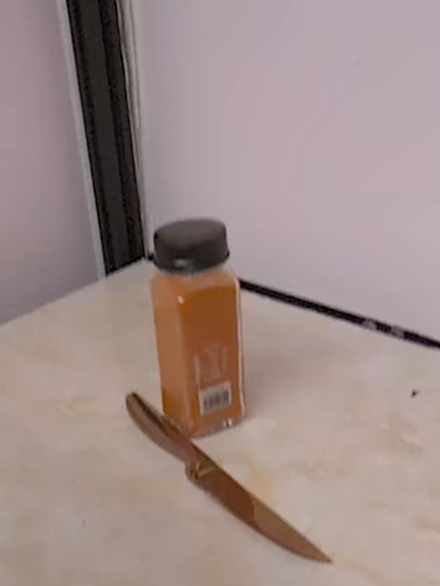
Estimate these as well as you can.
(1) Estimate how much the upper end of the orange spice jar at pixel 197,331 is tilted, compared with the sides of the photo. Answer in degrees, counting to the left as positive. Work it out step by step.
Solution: Ends: upper 189,218; lower 205,434
Result: 4
